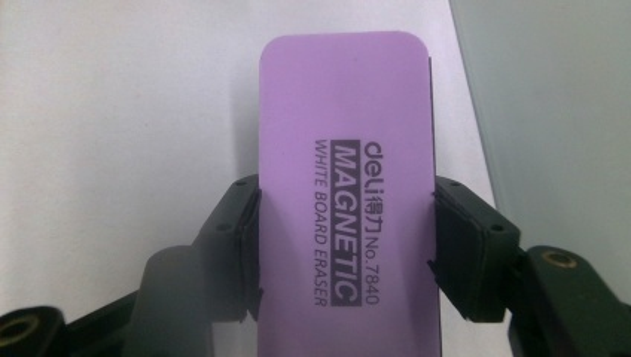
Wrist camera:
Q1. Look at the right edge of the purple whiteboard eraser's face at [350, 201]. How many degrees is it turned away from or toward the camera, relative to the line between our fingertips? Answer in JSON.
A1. {"direction": "toward", "degrees": 4}

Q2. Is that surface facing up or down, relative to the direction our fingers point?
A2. up

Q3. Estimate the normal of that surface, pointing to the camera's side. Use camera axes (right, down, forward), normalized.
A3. [-0.06, -0.05, -1.00]

